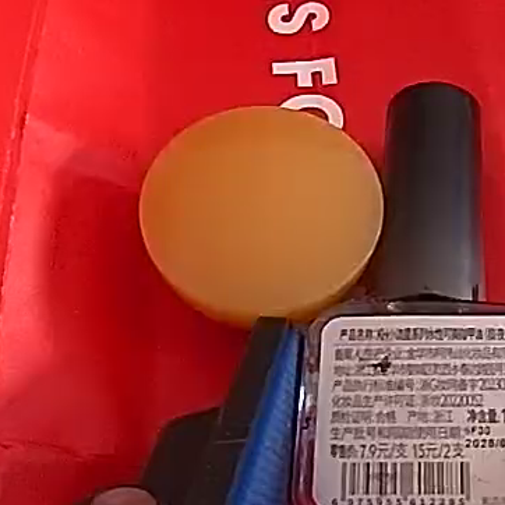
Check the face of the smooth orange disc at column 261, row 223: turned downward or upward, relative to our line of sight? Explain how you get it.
Normal (right, down, forward): x=-0.05, y=-0.44, z=-0.89
Result: Up

